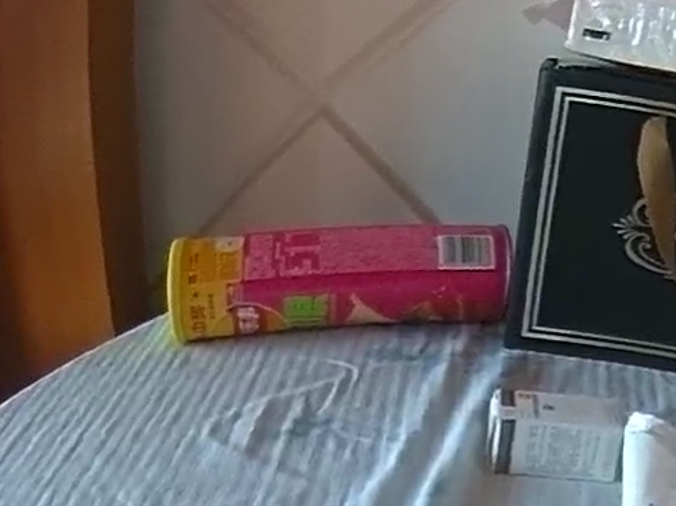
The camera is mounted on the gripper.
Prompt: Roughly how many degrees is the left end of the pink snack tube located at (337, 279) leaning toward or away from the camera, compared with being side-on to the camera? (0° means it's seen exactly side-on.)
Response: toward by 2 degrees

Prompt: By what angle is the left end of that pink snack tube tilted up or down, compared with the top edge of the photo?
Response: down by 2 degrees

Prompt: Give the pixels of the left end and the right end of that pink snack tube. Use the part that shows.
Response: (165, 292) and (510, 280)

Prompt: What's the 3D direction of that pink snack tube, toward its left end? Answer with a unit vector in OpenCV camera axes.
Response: (-1.00, 0.00, -0.04)

